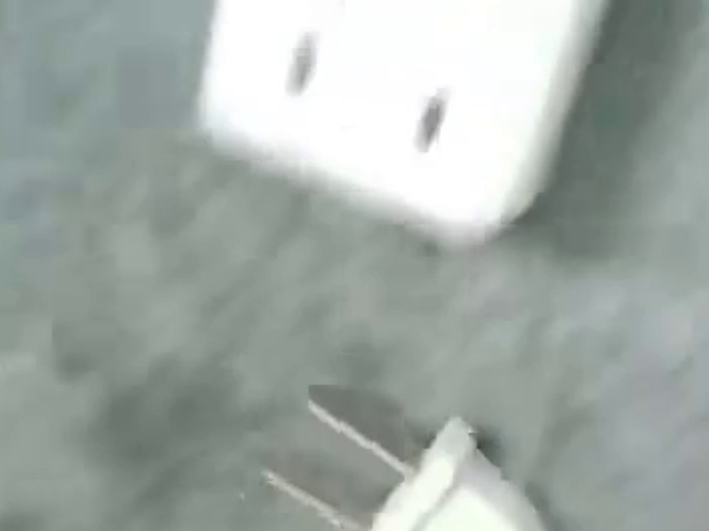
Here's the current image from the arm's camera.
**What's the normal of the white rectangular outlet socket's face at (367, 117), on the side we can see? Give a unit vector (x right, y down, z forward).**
[-0.37, 0.25, -0.90]

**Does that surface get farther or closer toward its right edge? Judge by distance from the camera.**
closer

